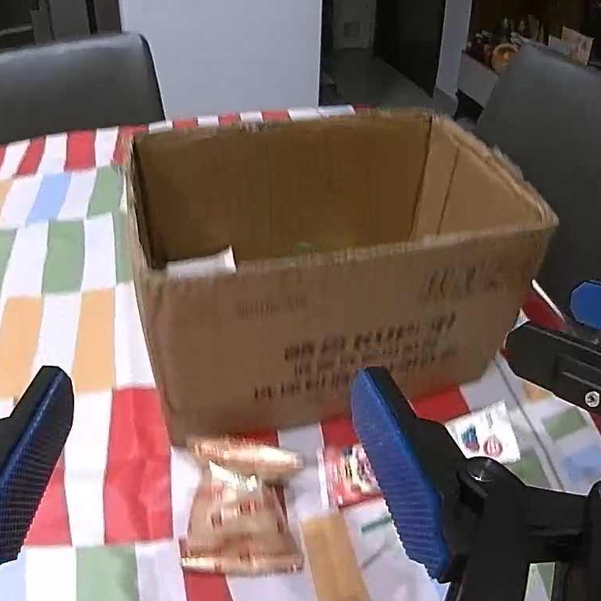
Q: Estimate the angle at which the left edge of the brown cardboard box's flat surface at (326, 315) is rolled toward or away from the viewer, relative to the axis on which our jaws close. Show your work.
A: Normal (right, down, forward): [0.28, 0.70, -0.65]
Line between the fingertips: [0.98, 0.00, 0.19]
Result: toward by 8 deg
